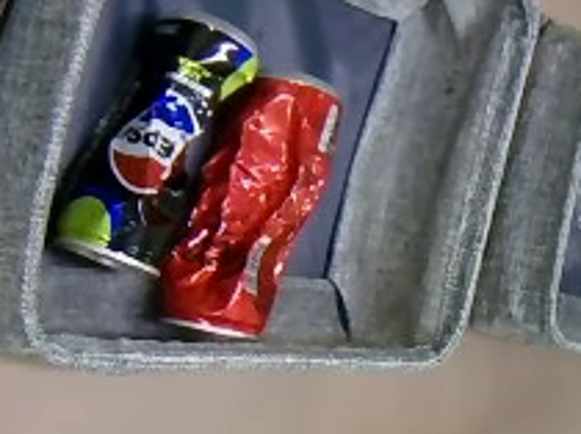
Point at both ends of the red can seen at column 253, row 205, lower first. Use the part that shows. column 202, row 333 and column 312, row 79
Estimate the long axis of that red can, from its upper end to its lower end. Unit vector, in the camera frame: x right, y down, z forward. [-0.37, 0.92, -0.14]
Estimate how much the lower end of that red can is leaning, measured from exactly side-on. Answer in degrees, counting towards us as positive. 8
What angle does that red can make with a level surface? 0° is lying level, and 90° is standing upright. 3 degrees
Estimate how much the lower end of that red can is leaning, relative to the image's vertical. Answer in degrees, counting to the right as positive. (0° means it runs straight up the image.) -23
